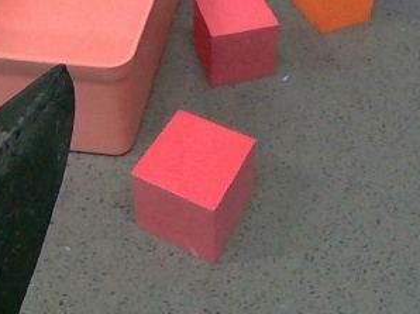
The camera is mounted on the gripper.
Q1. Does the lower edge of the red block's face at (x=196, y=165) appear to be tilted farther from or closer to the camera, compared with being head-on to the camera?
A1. Closer to the camera

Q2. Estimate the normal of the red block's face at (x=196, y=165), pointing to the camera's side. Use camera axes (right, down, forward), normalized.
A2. [0.00, -0.60, -0.80]

